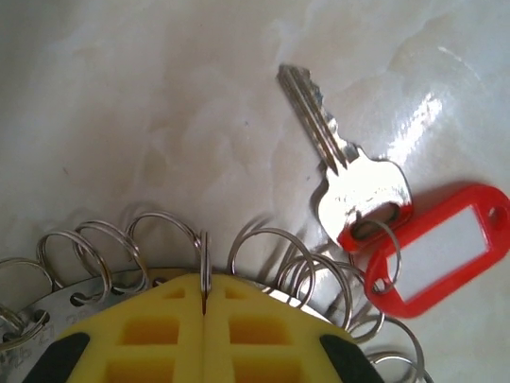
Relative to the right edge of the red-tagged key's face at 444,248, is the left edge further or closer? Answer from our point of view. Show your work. Normal (right, down, forward): [0.32, 0.06, -0.94]
Result: closer
